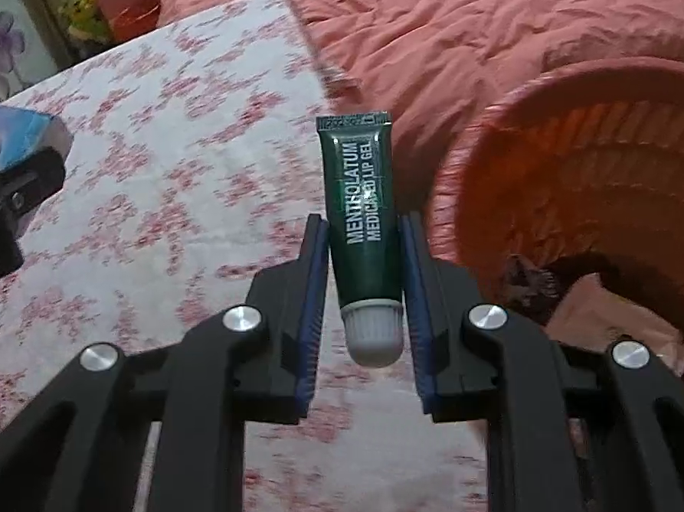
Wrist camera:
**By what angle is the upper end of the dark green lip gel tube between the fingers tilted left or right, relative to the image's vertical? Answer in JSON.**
{"direction": "left", "degrees": 6}

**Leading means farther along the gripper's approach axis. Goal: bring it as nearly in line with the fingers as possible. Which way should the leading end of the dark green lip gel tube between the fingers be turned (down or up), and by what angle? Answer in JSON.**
{"turn": "down", "degrees": 36}

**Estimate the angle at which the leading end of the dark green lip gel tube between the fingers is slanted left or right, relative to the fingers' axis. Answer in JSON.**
{"direction": "left", "degrees": 6}

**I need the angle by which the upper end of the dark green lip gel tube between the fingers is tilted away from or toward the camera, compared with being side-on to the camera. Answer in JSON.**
{"direction": "away", "degrees": 26}

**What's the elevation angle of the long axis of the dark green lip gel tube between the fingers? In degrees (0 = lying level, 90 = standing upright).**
12 deg.

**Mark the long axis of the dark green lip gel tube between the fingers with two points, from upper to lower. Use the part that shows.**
(352, 113) and (377, 368)

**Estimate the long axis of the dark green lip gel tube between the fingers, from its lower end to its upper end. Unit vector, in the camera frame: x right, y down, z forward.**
(-0.06, -0.92, 0.38)

